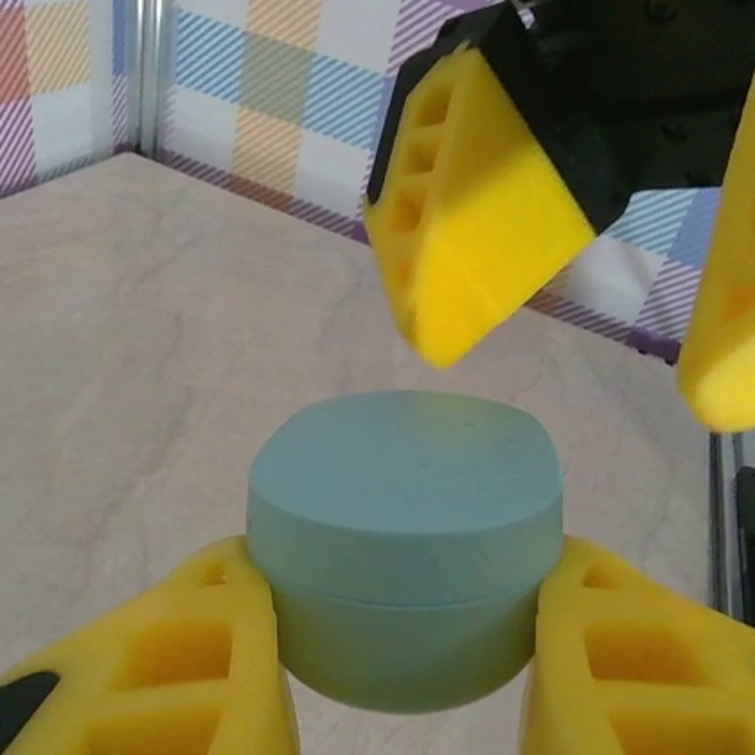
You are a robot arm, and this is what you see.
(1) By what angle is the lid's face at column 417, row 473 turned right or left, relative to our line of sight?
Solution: 3 degrees right
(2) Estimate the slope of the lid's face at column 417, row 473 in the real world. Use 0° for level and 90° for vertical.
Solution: 22 degrees
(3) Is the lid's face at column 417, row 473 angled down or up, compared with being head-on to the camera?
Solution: up
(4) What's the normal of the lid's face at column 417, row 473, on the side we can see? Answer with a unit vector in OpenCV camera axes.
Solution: (0.01, -0.95, -0.32)
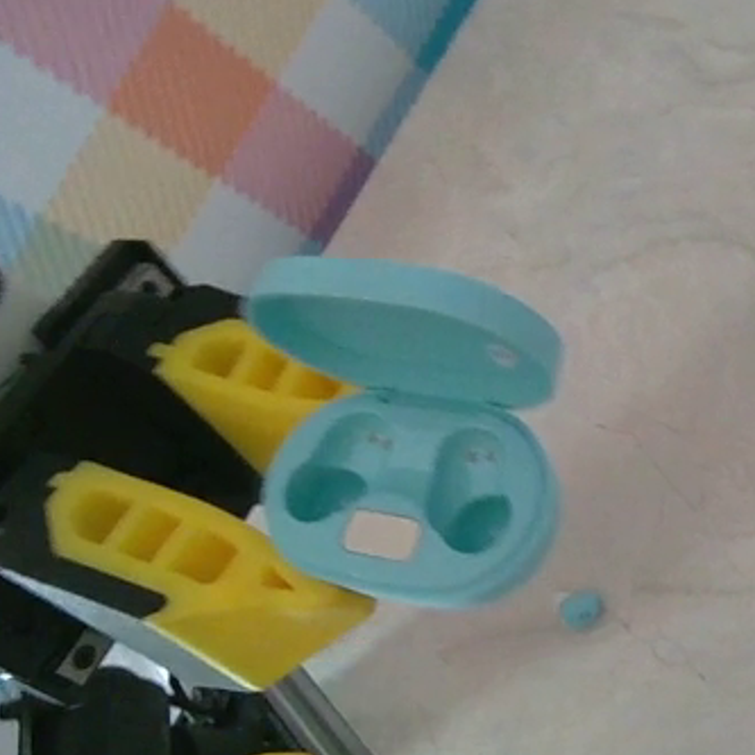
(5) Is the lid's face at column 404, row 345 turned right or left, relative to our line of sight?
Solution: left
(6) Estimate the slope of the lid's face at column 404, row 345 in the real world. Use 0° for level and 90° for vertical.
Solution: 82 degrees
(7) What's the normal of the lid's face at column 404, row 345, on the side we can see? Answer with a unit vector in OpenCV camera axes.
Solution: (-0.34, 0.86, -0.38)
